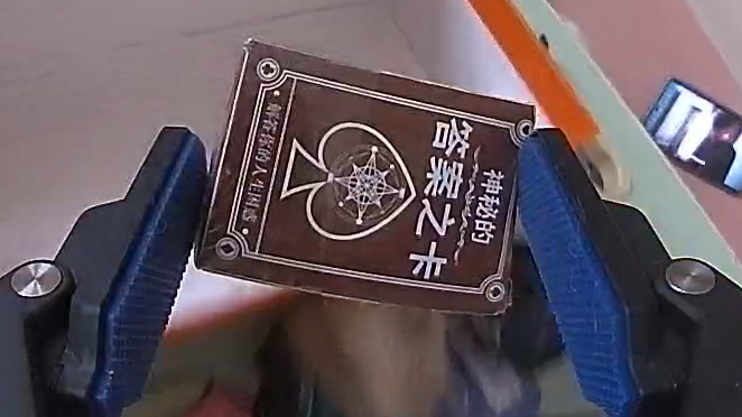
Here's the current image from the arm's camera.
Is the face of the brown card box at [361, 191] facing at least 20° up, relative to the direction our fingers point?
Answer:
Yes.
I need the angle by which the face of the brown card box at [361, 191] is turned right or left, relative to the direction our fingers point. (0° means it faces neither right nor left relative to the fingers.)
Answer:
Right by 12°.
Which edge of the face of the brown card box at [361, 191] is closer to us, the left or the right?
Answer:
Left.
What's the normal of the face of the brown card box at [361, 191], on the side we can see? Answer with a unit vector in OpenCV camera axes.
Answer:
(0.22, 0.09, -0.97)
